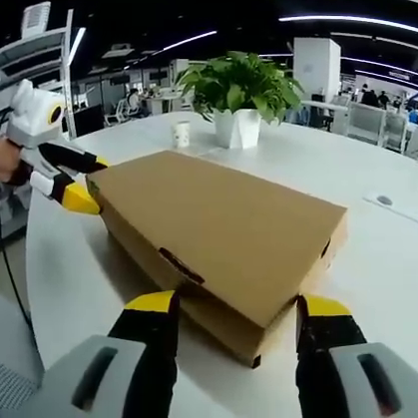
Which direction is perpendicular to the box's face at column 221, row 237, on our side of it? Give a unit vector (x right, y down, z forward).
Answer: (-0.05, -0.84, -0.55)
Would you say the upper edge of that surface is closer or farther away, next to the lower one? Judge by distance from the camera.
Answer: Farther away.
